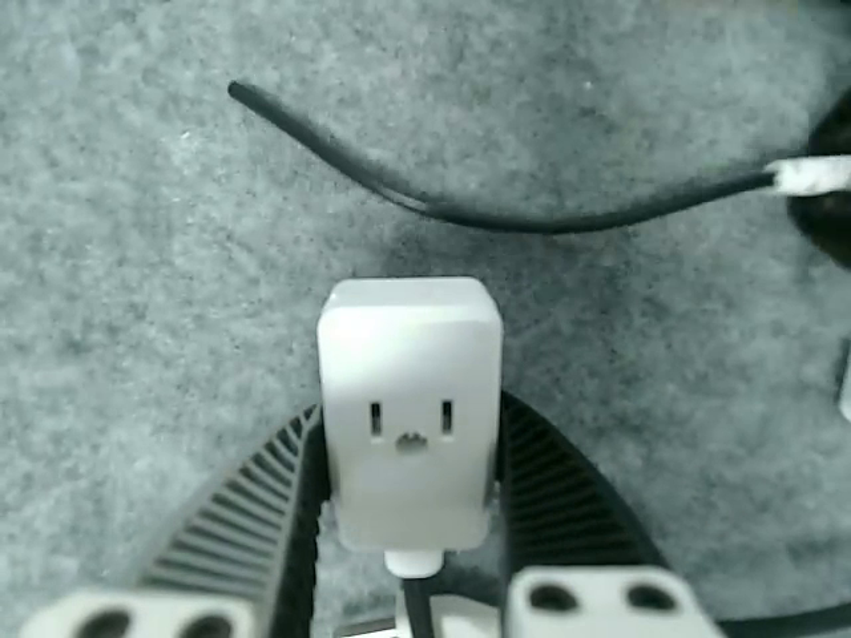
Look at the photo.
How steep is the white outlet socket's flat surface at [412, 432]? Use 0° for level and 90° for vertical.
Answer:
18°
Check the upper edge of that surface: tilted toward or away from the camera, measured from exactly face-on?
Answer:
toward
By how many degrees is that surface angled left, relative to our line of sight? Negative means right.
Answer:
0
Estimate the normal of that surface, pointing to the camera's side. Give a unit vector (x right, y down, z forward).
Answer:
[0.02, 0.31, -0.95]
